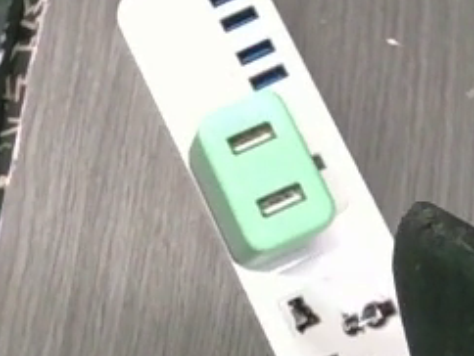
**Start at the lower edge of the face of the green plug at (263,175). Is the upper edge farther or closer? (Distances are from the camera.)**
farther

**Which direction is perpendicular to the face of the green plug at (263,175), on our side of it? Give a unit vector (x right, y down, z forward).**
[0.04, -0.16, -0.99]

